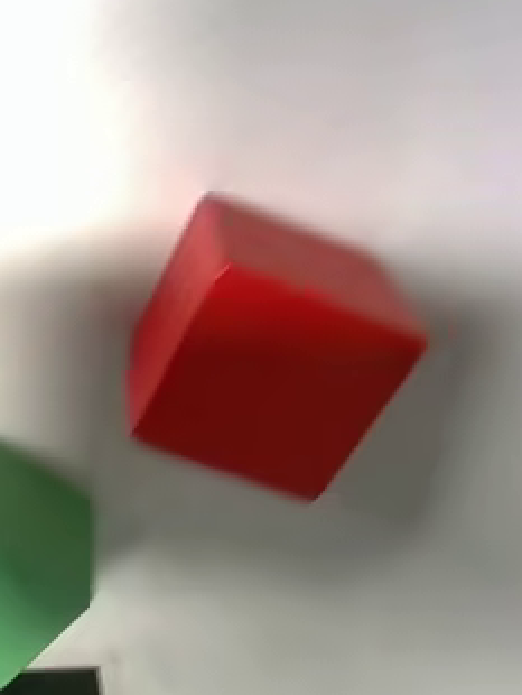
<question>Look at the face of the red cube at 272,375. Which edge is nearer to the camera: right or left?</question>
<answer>The left edge</answer>
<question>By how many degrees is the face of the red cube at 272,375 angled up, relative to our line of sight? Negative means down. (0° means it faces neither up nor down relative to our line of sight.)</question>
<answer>-28</answer>
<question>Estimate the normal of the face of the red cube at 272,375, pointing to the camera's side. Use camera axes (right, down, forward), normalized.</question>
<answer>x=0.14, y=0.44, z=-0.89</answer>
